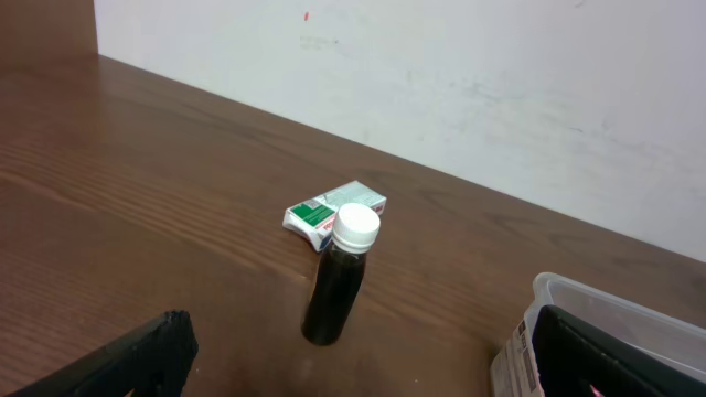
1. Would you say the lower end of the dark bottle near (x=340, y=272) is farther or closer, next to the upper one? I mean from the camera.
farther
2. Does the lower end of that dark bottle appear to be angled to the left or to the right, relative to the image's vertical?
to the left
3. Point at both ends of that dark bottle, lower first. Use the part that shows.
(x=315, y=343) and (x=363, y=205)
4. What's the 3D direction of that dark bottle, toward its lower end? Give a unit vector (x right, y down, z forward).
(-0.29, 0.87, 0.40)
